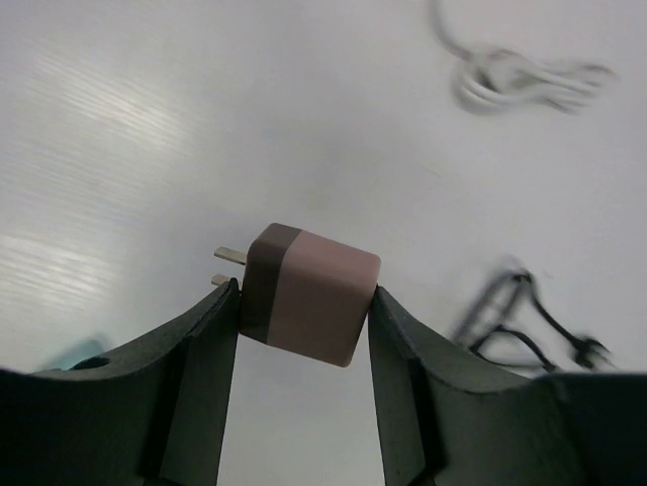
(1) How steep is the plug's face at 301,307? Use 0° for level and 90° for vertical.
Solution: 34 degrees
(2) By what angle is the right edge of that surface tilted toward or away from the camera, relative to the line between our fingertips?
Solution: 9 degrees toward the camera
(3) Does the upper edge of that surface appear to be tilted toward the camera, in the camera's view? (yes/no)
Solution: yes
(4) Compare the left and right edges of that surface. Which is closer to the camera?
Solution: the right edge
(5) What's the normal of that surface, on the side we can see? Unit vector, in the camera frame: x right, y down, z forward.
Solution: [-0.17, 0.40, -0.90]
